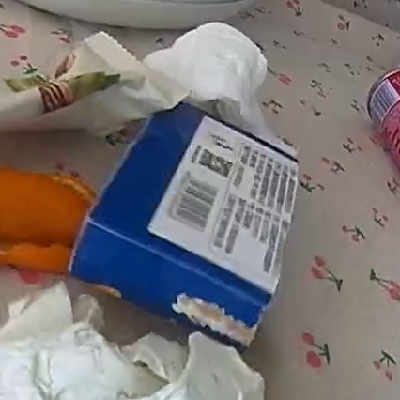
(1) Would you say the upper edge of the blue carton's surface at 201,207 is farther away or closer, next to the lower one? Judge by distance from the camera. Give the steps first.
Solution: Normal (right, down, forward): x=0.41, y=-0.69, z=-0.60
Result: farther away
